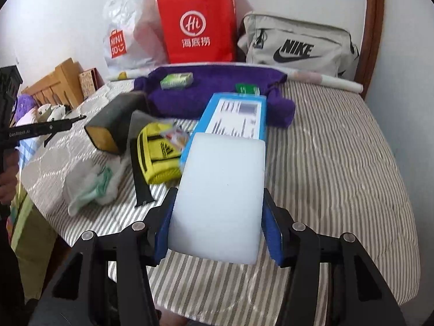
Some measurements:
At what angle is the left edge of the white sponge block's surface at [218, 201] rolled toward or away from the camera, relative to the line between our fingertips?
2° away from the camera.
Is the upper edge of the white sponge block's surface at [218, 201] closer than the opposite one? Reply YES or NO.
NO
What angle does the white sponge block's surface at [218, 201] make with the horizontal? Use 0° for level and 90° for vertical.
13°.
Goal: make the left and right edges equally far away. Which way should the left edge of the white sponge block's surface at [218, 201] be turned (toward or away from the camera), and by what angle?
Turn it 2° toward the camera.
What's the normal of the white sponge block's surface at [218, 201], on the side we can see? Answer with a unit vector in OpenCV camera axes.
(-0.05, -0.46, -0.89)
